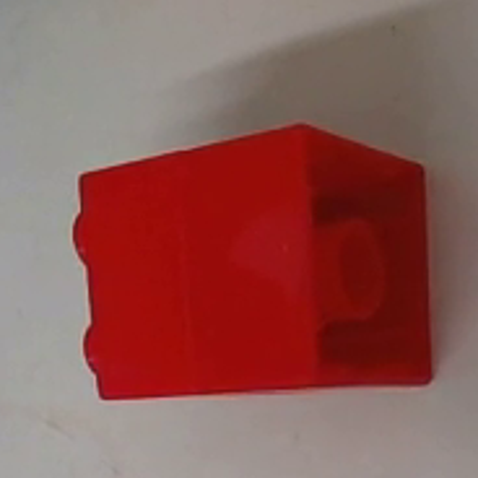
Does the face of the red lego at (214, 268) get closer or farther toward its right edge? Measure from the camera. closer
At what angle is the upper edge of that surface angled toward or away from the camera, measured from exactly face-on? 5 degrees away from the camera
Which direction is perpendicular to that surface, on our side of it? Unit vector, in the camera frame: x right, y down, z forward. x=-0.61, y=-0.09, z=-0.79
